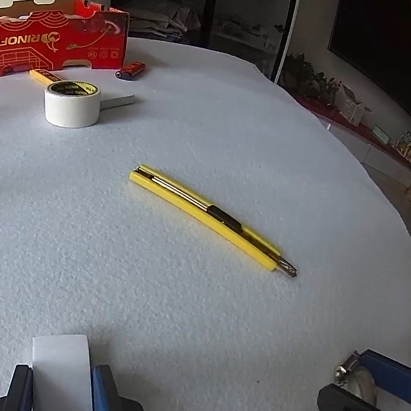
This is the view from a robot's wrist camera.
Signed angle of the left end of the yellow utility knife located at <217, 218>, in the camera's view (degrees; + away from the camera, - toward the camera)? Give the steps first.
Ends: left <132, 168>; right <295, 277>
Axis, right to left (right, down, forward): x=-0.85, y=-0.51, z=0.11
Result: 3
